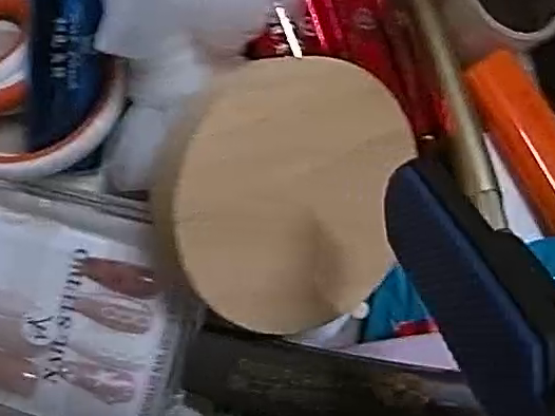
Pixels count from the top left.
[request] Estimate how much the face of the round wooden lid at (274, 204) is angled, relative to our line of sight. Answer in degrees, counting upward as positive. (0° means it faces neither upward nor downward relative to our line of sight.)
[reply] -10
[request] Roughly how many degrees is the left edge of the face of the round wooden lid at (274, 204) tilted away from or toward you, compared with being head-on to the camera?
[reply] 35° toward
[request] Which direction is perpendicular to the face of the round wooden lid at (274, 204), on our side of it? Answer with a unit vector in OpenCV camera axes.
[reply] x=0.57, y=0.15, z=-0.81
